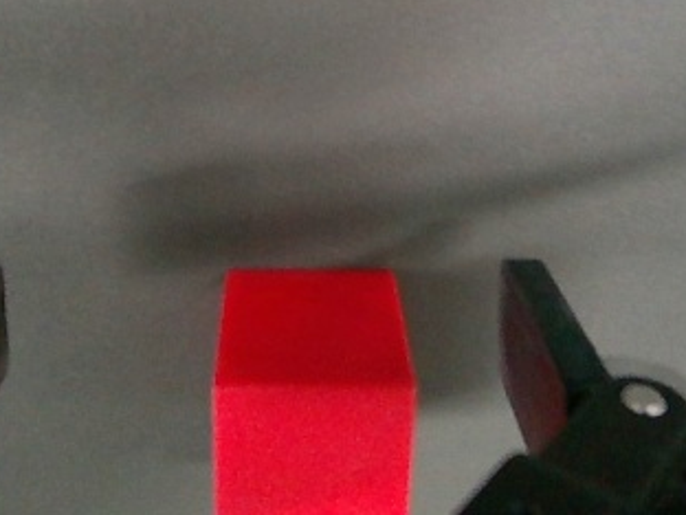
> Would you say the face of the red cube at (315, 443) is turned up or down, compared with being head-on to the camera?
Down
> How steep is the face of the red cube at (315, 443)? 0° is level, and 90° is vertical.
2°
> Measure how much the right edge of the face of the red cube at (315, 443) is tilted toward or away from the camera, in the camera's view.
Away by 3°
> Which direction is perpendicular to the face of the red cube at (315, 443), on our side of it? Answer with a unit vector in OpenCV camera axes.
(0.08, 0.49, -0.87)
